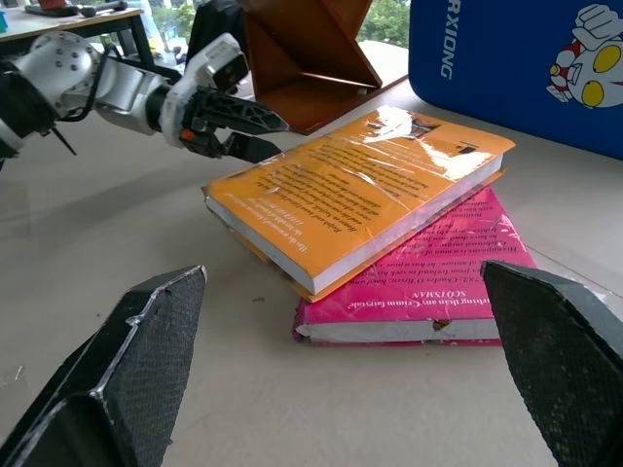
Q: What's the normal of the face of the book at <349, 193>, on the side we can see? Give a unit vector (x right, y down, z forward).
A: (-0.12, -0.77, -0.63)
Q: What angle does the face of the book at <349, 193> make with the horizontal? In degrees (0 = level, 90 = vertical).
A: 2°
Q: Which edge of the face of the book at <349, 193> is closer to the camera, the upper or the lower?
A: the lower edge
